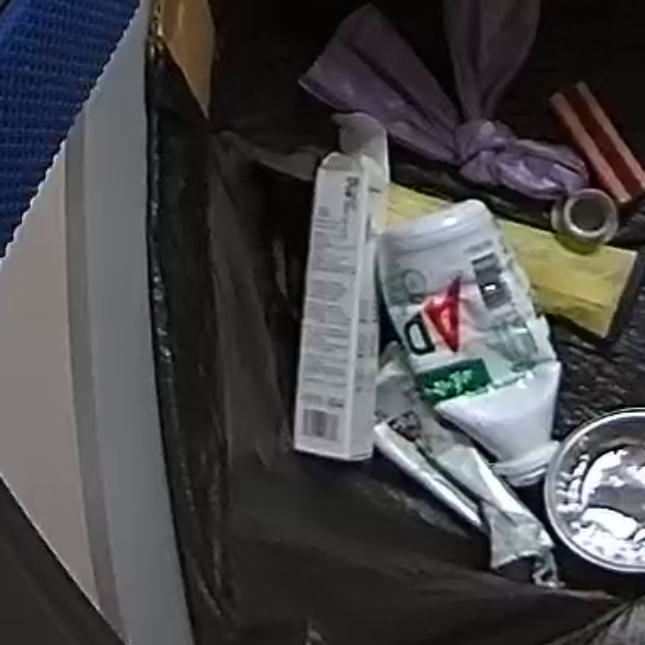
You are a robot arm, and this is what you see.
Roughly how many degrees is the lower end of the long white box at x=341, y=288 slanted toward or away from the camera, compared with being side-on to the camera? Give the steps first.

Ends: lower x=331, y=459; upper x=354, y=115
Axis, upper to lower (right, down, forward): [-0.09, 1.00, 0.04]
Result: 0 deg

